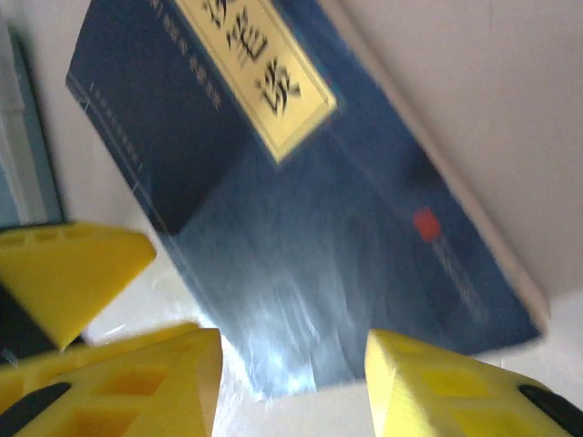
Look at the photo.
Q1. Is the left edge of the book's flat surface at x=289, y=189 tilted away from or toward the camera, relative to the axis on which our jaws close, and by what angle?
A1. Away by 36°

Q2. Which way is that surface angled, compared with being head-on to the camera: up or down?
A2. Down

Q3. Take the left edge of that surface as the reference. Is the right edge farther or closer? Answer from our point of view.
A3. Closer

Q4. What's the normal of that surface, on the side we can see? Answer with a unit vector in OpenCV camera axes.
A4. [-0.60, 0.29, -0.75]

